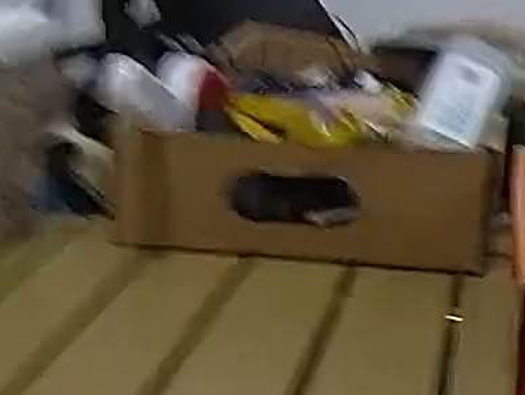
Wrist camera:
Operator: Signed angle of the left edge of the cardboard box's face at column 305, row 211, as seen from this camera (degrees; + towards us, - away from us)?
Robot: -10
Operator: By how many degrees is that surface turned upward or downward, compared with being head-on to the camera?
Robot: down by 19°
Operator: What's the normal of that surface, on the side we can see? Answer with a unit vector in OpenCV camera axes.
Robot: x=-0.21, y=0.30, z=-0.93
